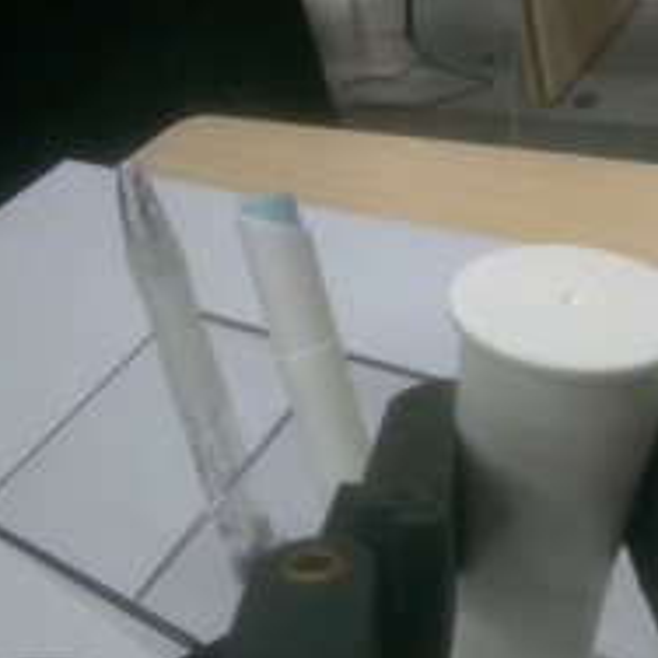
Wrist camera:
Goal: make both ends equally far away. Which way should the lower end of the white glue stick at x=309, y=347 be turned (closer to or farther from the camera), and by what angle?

Turn it 12 degrees closer to the camera

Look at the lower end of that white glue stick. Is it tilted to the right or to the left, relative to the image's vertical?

To the right

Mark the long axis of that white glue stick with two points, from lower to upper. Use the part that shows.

x=352, y=494 and x=264, y=195

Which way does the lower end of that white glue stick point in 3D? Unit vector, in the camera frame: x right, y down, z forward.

x=0.26, y=0.95, z=0.18

